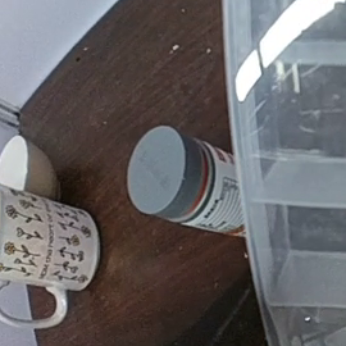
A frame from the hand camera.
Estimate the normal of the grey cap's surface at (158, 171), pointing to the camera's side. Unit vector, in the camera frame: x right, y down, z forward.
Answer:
[-0.72, -0.23, -0.65]
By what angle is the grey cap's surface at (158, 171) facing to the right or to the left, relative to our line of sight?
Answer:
to the left by 50°
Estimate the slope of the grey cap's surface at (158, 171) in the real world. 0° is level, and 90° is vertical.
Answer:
1°
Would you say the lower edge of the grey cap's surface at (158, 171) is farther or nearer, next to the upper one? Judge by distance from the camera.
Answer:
nearer
